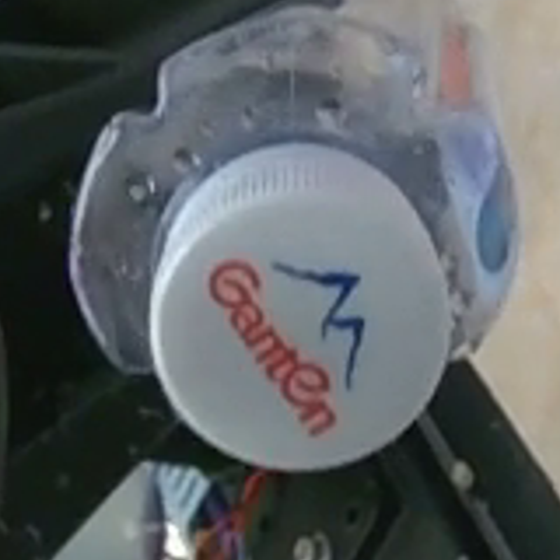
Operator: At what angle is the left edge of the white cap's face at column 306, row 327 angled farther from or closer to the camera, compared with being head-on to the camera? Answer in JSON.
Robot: {"direction": "farther", "degrees": 1}
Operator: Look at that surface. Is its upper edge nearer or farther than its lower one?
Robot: Nearer.
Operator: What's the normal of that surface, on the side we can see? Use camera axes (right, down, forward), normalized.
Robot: [-0.03, 0.29, -0.96]
